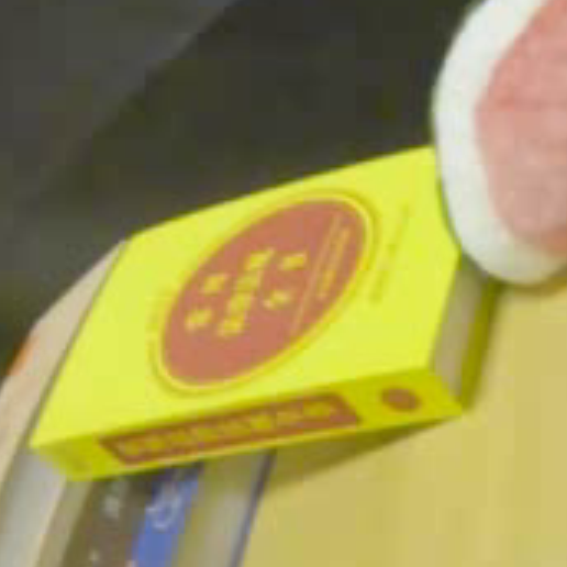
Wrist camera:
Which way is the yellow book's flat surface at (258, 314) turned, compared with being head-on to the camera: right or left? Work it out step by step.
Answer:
Normal (right, down, forward): x=-0.54, y=-0.60, z=-0.59
Result: left
